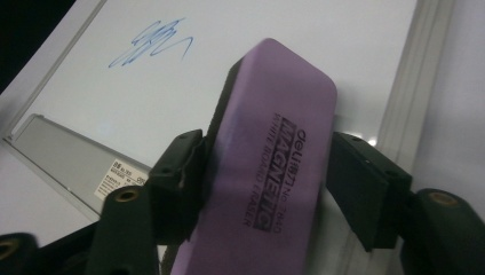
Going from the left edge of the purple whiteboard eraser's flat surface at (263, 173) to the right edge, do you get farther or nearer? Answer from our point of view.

Farther

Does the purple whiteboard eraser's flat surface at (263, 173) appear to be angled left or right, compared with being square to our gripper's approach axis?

Right

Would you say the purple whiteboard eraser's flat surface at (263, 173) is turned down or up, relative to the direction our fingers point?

Up

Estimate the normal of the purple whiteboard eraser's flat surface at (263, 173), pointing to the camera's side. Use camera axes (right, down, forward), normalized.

(0.36, -0.17, -0.92)

